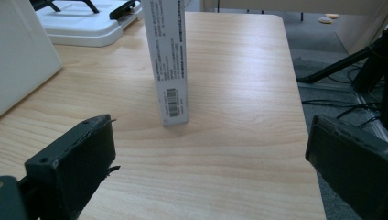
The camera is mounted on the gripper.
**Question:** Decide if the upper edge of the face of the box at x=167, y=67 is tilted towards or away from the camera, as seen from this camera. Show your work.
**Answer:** Normal (right, down, forward): x=0.18, y=0.67, z=-0.72
Result: Towards

